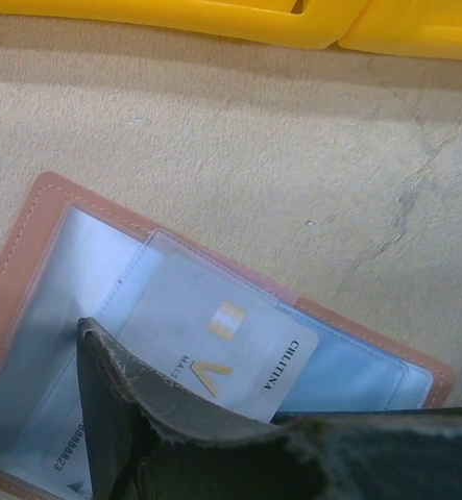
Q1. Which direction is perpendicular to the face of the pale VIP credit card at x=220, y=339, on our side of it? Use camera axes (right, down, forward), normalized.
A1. (0.42, -0.02, -0.91)

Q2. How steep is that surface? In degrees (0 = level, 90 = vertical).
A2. 3 degrees.

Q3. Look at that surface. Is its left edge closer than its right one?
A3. Yes.

